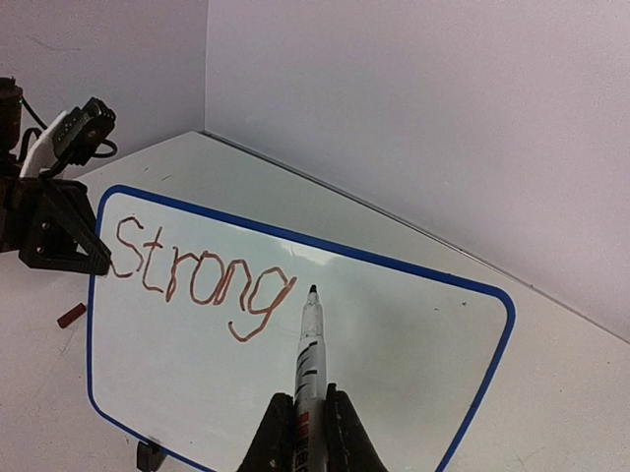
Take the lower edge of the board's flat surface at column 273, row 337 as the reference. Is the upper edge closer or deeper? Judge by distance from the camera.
Closer.
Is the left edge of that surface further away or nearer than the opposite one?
Further away.
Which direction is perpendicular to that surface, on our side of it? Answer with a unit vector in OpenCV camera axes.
x=-0.14, y=0.09, z=-0.99
